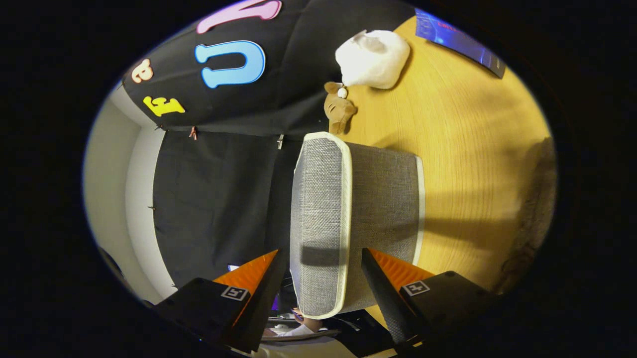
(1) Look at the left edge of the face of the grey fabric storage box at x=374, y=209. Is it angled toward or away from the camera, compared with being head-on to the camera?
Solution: Toward the camera
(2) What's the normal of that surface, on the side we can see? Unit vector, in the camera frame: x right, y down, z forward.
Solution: [0.32, -0.16, -0.93]
